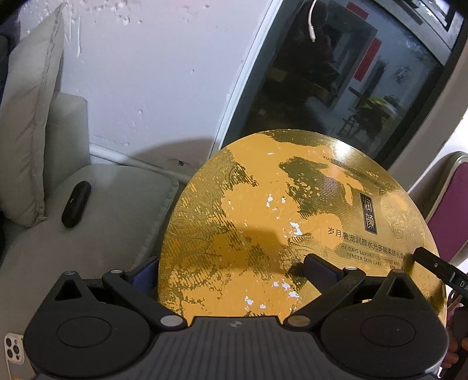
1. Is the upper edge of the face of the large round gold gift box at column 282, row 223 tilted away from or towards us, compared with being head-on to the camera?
Away from us.
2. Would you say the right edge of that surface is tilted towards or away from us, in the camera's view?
Away from us.
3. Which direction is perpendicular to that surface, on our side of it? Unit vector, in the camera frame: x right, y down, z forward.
(0.25, -0.59, -0.77)
